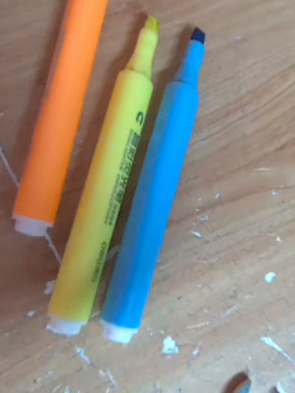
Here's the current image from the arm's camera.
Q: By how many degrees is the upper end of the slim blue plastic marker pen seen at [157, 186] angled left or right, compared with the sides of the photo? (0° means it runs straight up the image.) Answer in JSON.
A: {"direction": "right", "degrees": 15}
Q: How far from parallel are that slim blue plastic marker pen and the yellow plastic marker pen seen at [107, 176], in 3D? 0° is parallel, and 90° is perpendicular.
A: 2°
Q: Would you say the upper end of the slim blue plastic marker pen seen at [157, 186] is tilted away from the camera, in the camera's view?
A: yes
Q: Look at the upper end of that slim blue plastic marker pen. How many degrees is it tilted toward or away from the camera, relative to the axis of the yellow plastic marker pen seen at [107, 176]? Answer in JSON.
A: {"direction": "away", "degrees": 2}
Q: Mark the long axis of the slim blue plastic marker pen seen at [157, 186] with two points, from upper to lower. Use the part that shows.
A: [200, 29] and [114, 341]
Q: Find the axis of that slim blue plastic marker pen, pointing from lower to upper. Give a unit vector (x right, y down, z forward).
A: (0.28, -0.95, 0.15)
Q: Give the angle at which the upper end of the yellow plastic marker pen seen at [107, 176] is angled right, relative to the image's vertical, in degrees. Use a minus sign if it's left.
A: 16
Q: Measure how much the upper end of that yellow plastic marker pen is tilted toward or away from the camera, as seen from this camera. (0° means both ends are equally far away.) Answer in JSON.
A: {"direction": "away", "degrees": 8}
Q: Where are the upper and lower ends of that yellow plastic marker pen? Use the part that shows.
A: [152, 17] and [63, 335]
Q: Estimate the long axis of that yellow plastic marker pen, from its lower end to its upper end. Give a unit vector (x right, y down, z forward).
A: (0.27, -0.96, 0.11)
